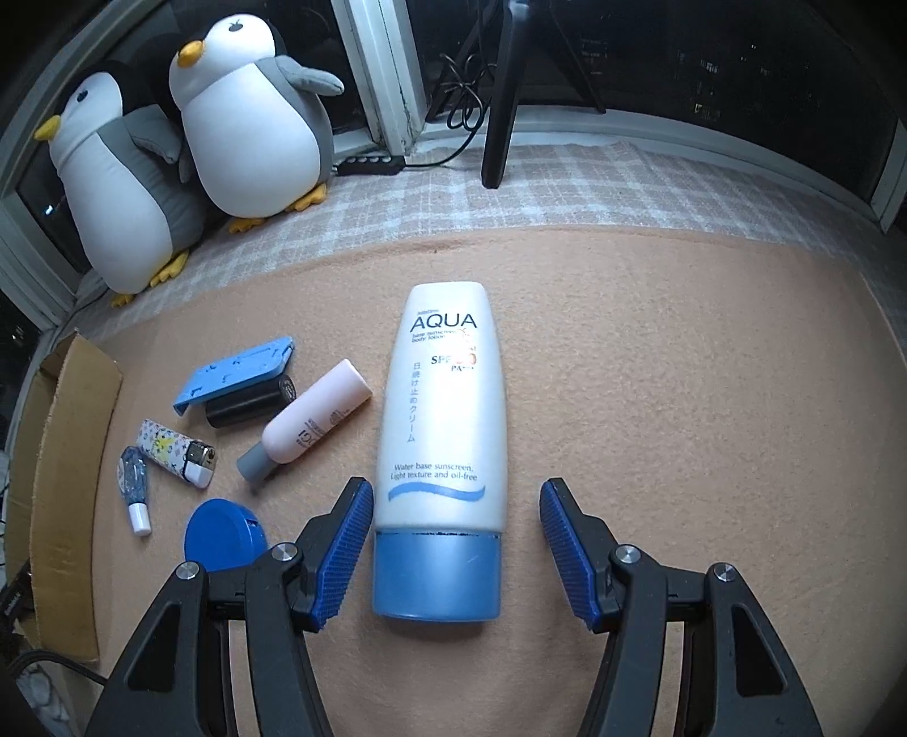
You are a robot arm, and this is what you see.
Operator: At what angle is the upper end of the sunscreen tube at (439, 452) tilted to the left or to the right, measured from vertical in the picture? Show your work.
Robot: Ends: upper (447, 280); lower (433, 622)
Result: right by 2°
